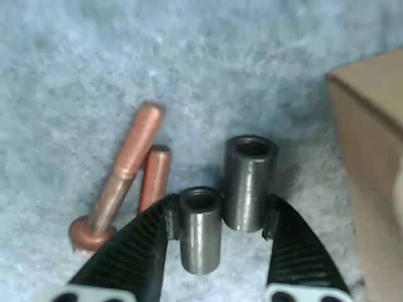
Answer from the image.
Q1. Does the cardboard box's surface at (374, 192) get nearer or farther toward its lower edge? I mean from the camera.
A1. farther

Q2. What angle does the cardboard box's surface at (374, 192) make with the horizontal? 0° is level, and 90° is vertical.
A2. 89°

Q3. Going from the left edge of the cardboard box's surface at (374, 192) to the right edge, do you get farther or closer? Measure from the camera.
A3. closer

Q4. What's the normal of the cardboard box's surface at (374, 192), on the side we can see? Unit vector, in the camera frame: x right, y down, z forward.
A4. x=-0.93, y=0.27, z=0.26

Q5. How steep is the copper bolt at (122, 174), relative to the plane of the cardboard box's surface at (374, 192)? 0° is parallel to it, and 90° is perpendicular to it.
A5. 50°

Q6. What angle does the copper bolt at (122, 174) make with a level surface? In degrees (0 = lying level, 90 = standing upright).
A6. 4°

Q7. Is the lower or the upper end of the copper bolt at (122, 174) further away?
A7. lower

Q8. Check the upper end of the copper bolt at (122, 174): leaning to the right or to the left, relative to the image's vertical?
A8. right

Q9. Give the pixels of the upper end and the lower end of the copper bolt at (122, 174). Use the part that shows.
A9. (158, 103) and (82, 254)

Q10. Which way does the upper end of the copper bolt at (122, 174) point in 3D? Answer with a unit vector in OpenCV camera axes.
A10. x=0.48, y=-0.78, z=-0.41

